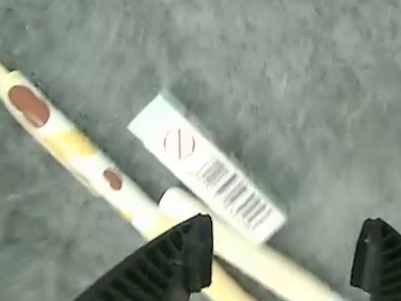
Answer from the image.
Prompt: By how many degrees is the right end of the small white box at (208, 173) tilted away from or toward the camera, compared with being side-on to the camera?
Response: Away by 3 degrees.

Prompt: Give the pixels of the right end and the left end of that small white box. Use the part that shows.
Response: (274, 235) and (141, 110)

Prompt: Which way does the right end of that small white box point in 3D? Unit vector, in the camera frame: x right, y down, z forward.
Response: [0.72, 0.69, 0.01]

